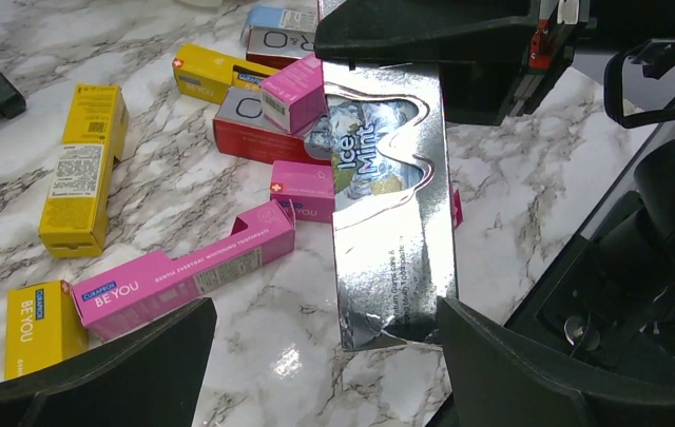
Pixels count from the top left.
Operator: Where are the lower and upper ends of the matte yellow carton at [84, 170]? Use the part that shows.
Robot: [62, 257] and [108, 82]
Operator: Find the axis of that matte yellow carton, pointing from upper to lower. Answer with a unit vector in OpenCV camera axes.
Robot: [0.09, 0.82, -0.56]
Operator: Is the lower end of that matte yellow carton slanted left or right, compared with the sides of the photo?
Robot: left
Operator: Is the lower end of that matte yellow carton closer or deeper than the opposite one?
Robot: closer
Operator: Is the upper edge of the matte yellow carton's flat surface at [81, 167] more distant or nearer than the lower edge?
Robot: more distant
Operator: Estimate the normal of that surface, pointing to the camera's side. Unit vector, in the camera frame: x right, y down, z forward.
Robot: [0.15, -0.56, -0.82]
